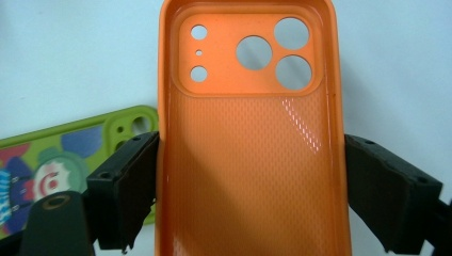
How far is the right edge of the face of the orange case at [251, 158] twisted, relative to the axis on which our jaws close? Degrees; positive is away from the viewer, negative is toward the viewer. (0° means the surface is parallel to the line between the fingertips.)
-1

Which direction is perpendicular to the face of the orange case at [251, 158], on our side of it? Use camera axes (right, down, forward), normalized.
x=-0.01, y=-0.12, z=-0.99

